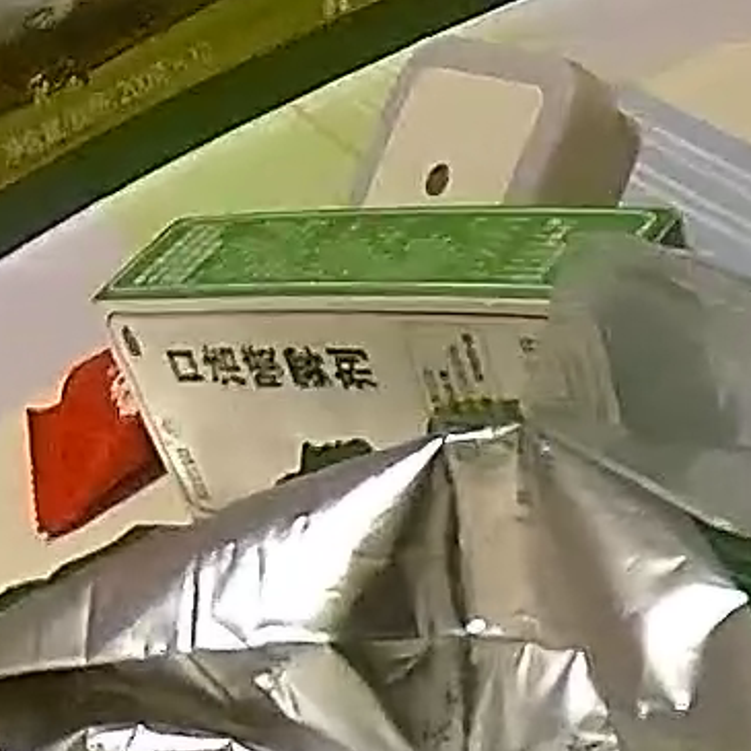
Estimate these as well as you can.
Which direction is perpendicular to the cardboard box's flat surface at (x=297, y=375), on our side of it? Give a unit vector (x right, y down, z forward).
(-0.54, 0.52, -0.66)

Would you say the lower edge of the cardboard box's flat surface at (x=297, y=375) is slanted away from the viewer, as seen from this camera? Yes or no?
yes

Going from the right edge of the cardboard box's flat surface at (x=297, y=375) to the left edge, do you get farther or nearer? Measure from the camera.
farther

